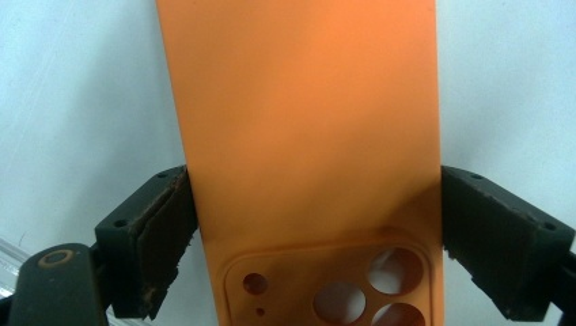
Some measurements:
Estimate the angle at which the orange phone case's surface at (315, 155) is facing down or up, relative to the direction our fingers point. up by 8°
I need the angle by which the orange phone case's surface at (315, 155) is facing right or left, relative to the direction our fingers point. left by 1°
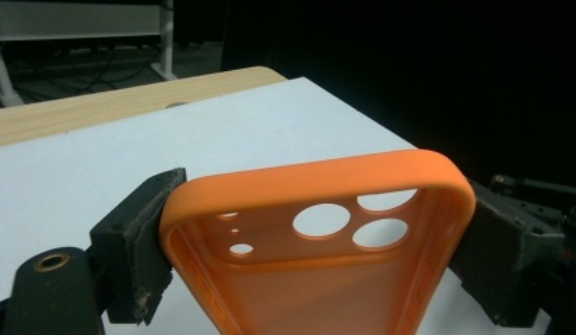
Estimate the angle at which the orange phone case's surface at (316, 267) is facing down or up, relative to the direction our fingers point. down by 21°
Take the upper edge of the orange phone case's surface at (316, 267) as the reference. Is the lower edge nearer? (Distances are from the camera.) no
